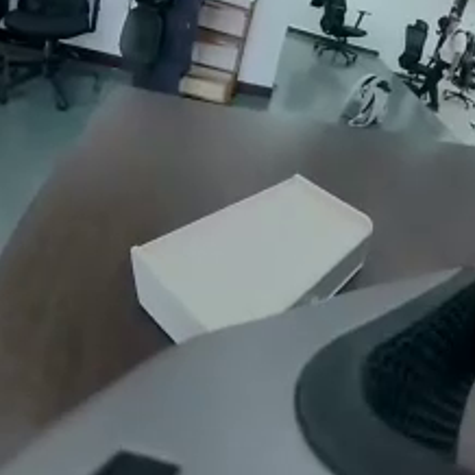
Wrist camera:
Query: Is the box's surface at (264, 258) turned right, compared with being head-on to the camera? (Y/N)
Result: Y
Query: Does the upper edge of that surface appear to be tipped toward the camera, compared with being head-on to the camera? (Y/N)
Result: N
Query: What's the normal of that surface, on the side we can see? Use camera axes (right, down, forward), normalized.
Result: x=0.09, y=-0.71, z=-0.70
